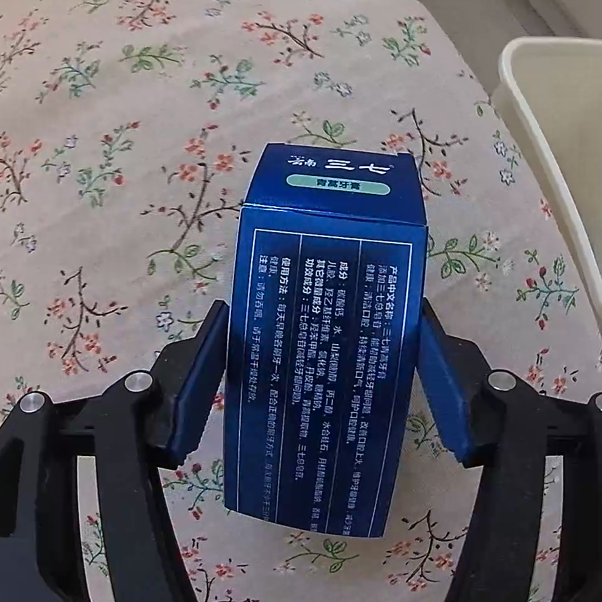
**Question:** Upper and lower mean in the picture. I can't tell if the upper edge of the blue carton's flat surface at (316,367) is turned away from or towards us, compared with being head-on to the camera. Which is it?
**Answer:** Towards us.

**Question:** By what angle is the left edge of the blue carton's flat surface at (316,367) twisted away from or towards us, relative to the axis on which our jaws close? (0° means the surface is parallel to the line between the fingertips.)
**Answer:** Away from us by 3 deg.

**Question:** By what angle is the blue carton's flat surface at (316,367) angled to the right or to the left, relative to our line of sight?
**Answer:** To the left by 3 deg.

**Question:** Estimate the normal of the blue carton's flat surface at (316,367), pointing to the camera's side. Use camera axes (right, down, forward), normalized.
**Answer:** x=-0.09, y=0.07, z=-0.99

